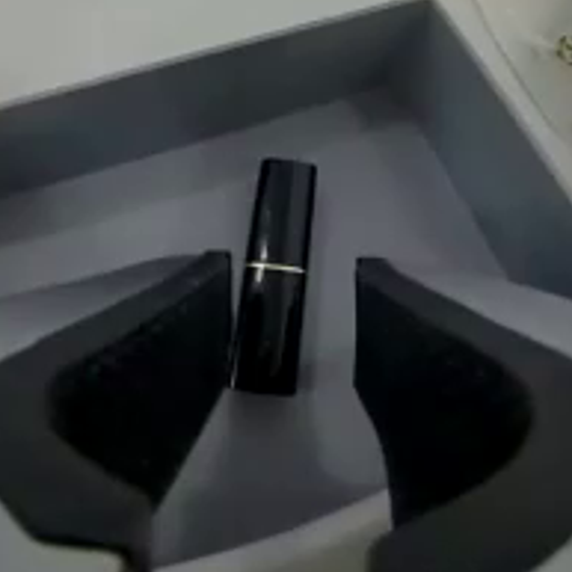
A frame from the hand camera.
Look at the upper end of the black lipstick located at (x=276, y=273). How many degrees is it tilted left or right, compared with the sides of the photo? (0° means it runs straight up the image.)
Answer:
Right by 4°.
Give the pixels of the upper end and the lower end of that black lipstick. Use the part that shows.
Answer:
(x=285, y=159) and (x=266, y=395)
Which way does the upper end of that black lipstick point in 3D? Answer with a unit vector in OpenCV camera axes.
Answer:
[0.07, -1.00, -0.01]
